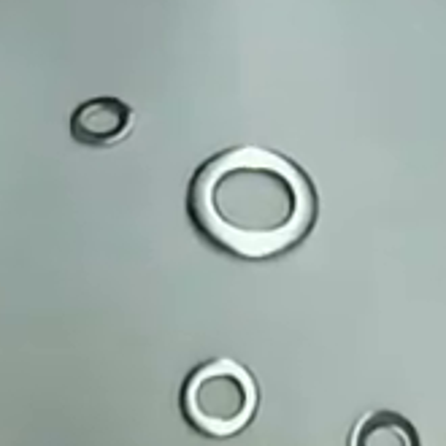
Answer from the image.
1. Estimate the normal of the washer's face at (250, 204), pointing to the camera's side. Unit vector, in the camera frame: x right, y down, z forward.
[0.06, -0.50, -0.86]
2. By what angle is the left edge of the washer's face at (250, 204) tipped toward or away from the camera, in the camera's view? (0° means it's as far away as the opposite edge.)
toward the camera by 7 degrees
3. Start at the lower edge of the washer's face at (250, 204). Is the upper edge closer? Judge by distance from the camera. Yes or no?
no
